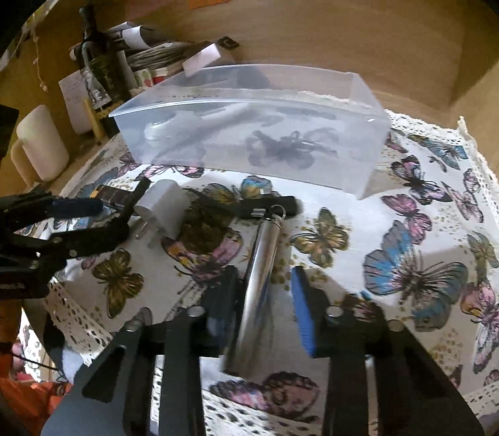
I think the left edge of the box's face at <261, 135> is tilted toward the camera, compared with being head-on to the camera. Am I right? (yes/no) No
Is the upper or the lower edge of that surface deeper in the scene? Lower
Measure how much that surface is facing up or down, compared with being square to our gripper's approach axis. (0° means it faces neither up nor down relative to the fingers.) Down by 42 degrees
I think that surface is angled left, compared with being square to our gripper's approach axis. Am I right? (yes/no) Yes
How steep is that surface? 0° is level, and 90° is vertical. 88 degrees
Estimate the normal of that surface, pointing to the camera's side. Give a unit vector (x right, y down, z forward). x=-0.30, y=0.80, z=-0.53
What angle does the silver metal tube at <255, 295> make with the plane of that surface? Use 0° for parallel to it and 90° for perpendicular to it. 82 degrees
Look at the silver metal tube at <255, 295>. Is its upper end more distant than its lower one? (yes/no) Yes
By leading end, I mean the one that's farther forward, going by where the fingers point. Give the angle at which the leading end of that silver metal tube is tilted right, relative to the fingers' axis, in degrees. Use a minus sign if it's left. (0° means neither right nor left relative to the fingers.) 11
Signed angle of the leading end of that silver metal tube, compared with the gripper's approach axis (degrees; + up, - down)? 37
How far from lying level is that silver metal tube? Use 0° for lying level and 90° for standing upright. 2 degrees
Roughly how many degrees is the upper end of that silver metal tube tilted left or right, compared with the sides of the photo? Right by 11 degrees
